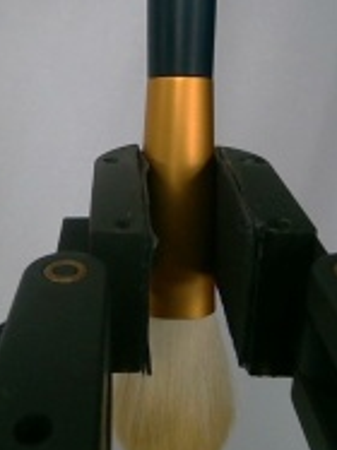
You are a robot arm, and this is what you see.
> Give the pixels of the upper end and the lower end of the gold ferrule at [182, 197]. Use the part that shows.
[181, 76] and [182, 318]
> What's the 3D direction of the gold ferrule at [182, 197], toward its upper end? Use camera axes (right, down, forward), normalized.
x=-0.01, y=-0.98, z=-0.22
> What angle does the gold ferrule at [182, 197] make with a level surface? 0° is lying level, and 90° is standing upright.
20°.
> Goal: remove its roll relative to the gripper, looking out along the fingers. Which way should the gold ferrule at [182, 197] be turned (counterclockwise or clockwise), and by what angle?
Turn it 1° clockwise.
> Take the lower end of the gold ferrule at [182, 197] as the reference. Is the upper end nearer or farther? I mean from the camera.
Nearer.
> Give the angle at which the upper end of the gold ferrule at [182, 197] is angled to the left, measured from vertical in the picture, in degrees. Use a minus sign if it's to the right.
0
